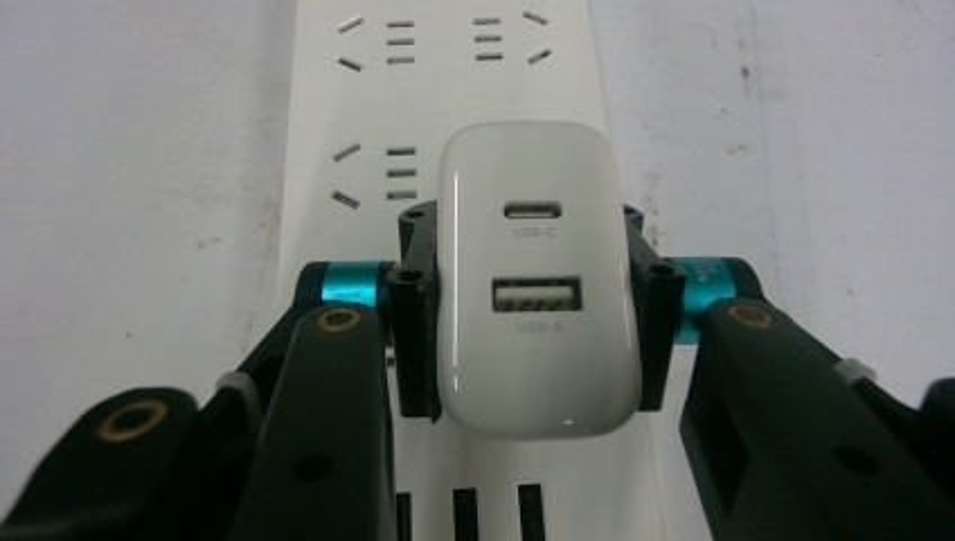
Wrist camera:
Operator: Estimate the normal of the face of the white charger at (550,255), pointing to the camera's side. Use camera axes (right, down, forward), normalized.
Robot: x=-0.02, y=-0.39, z=-0.92
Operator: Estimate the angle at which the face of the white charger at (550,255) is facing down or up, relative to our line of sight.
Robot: 25° up
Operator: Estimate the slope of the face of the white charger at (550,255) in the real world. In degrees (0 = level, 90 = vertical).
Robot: 6°
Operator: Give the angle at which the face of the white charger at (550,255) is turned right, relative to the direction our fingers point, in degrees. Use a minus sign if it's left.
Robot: -2
